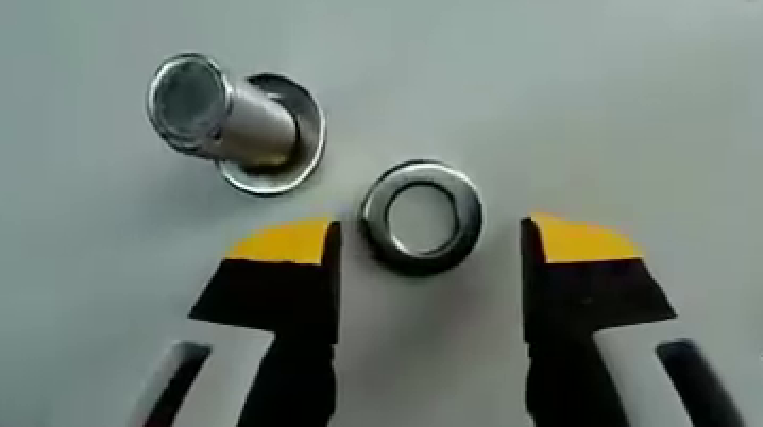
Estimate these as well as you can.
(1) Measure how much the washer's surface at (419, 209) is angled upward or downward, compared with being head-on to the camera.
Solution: Down by 5 degrees.
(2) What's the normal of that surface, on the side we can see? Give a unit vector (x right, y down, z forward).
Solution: [-0.03, 0.10, -0.99]
